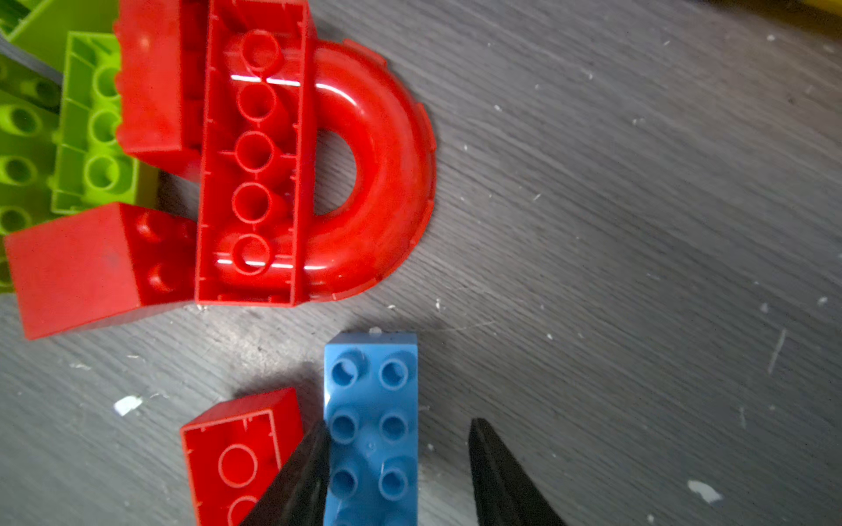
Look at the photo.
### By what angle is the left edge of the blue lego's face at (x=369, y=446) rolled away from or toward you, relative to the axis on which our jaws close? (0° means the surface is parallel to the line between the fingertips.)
Away from me by 2°.

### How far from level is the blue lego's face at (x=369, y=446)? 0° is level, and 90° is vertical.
3°.

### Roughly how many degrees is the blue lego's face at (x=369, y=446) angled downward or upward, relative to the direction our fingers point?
Upward by 31°.

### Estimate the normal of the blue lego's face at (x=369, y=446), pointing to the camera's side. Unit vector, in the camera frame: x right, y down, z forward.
[0.02, -0.08, -1.00]

